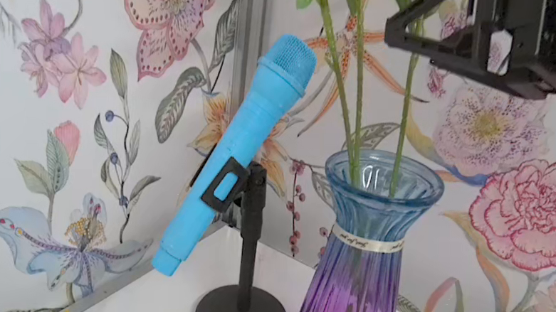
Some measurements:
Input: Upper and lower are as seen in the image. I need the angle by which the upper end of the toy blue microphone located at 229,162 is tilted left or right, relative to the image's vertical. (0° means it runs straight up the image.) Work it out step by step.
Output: Ends: upper 304,43; lower 159,272
Result: 33° right
